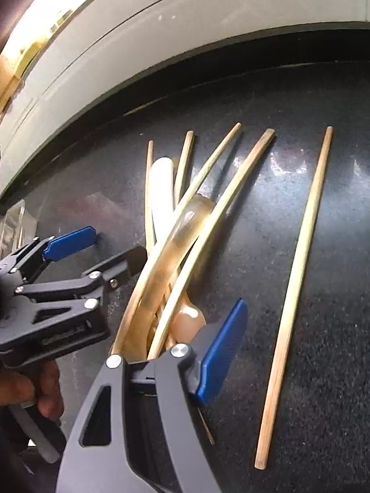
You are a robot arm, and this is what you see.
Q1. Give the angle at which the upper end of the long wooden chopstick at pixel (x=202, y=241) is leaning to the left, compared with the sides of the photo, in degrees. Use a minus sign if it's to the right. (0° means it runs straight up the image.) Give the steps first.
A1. Ends: upper (x=273, y=129); lower (x=150, y=360)
Result: -28

